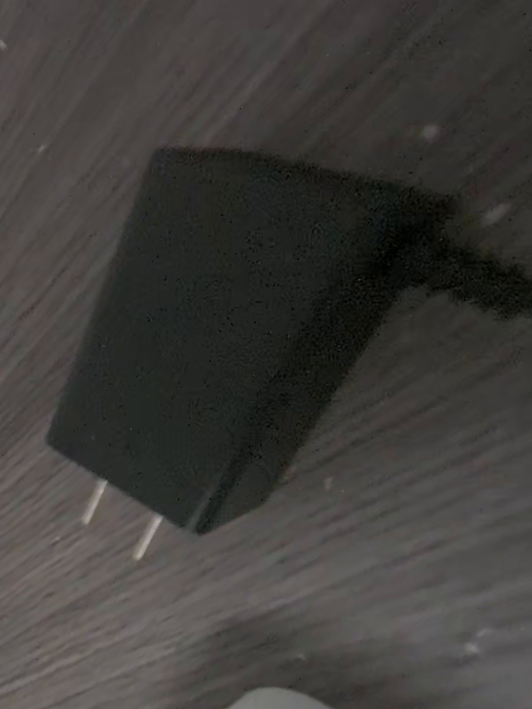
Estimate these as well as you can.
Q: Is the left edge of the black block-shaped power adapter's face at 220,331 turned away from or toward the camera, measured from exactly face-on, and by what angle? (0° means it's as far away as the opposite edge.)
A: 25 deg away from the camera.
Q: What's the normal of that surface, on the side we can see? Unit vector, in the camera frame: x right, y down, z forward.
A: [-0.38, 0.09, -0.92]
